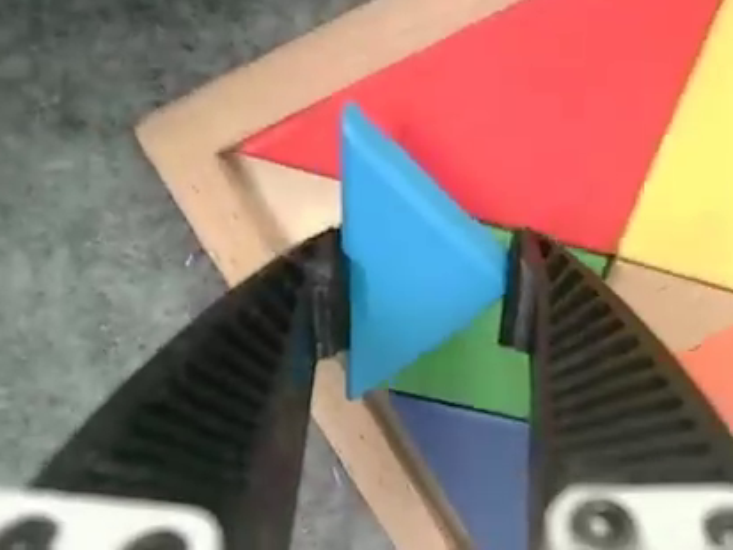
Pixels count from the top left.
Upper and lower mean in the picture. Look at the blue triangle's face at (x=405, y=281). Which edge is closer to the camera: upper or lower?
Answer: The upper edge
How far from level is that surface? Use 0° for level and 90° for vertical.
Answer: 14°
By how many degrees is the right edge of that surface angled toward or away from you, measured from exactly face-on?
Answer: 5° toward me
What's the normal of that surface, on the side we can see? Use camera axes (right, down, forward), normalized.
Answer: (-0.11, 0.50, -0.86)
